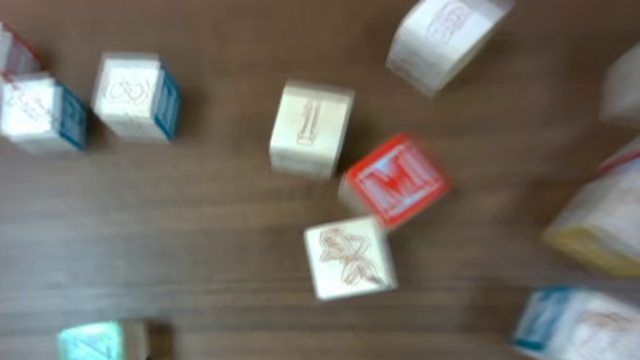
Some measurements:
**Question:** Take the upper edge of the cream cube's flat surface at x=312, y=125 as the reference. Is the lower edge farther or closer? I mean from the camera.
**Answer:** closer

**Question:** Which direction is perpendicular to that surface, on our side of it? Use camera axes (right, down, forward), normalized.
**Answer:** x=-0.05, y=-0.23, z=-0.97

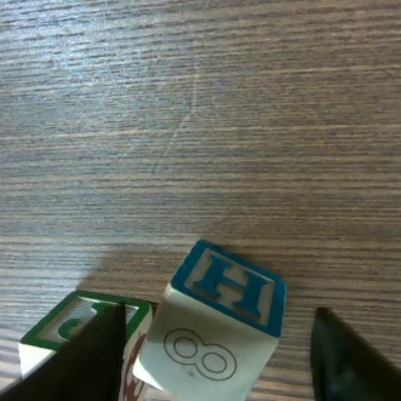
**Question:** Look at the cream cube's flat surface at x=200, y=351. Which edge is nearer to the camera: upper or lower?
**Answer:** upper

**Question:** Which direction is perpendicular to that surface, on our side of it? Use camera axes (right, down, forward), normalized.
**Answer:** x=-0.15, y=0.19, z=-0.97

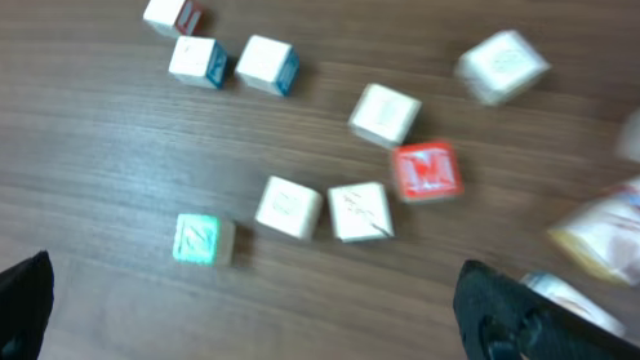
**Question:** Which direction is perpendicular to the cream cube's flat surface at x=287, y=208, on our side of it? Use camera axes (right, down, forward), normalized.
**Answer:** x=-0.16, y=-0.12, z=-0.98

